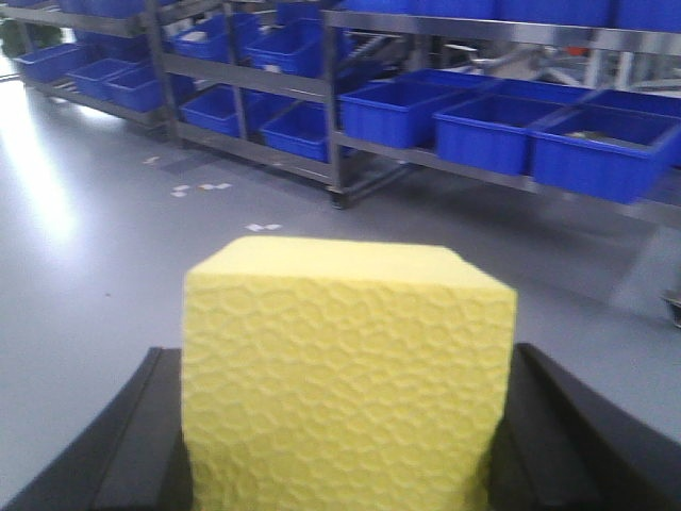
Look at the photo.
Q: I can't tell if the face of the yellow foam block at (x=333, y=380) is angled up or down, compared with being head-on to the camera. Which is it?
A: down
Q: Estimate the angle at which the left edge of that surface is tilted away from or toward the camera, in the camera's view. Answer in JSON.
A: {"direction": "toward", "degrees": 7}
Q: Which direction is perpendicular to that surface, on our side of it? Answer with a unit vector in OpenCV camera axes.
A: (0.13, 0.16, -0.98)
